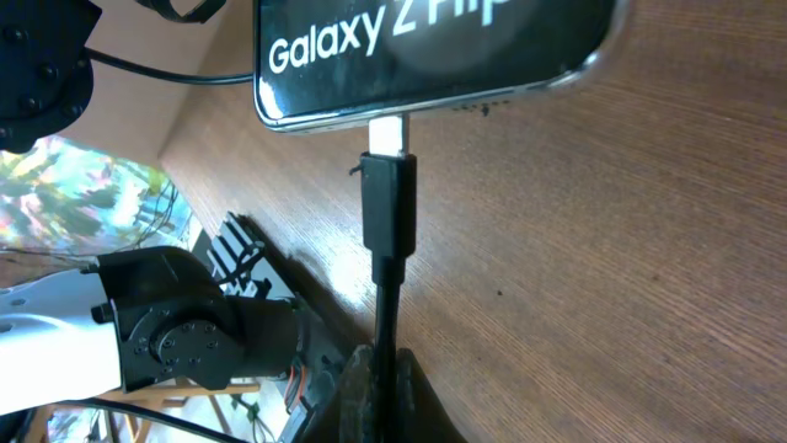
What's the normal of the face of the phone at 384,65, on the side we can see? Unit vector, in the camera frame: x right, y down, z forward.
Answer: [-0.61, 0.05, -0.79]
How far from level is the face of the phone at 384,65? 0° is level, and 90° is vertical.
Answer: 16°
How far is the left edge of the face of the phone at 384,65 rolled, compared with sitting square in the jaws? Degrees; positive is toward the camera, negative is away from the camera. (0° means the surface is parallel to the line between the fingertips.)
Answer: -38
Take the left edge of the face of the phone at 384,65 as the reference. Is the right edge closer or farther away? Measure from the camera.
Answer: closer
